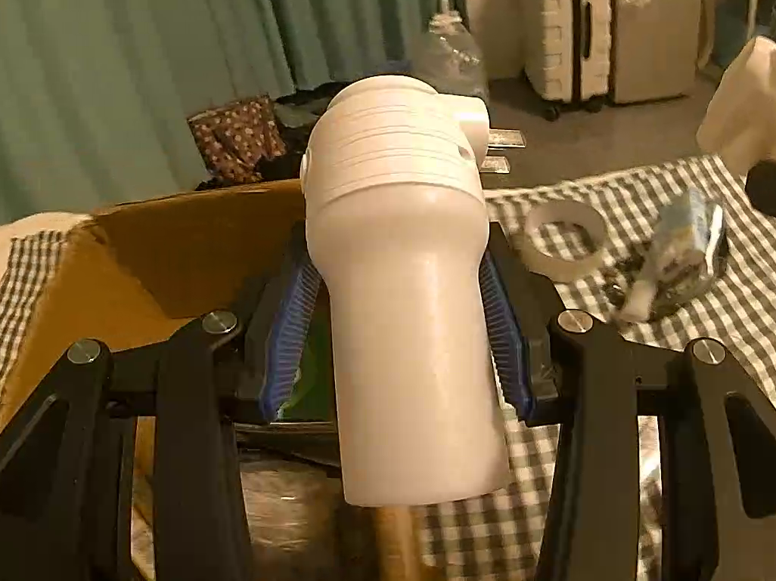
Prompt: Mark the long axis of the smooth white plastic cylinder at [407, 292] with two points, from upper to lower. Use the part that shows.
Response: [387, 76] and [427, 503]

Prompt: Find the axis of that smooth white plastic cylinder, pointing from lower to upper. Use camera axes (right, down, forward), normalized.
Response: (-0.08, -0.99, 0.13)

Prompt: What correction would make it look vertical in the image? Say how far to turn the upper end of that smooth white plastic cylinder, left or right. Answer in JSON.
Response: {"turn": "right", "degrees": 5}

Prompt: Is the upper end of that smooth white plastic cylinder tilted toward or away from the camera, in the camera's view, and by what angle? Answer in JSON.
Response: {"direction": "away", "degrees": 9}

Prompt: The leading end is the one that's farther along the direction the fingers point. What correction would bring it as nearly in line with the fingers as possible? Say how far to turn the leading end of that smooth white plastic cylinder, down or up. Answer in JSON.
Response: {"turn": "down", "degrees": 46}

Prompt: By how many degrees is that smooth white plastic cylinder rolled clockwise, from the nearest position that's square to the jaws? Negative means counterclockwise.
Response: -7

